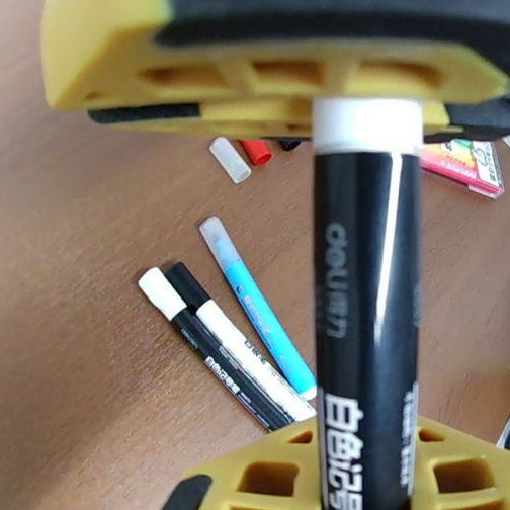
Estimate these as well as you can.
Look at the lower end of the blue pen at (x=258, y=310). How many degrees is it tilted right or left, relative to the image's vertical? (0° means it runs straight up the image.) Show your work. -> Ends: lower (x=314, y=398); upper (x=207, y=219)
Result: 31 degrees right.
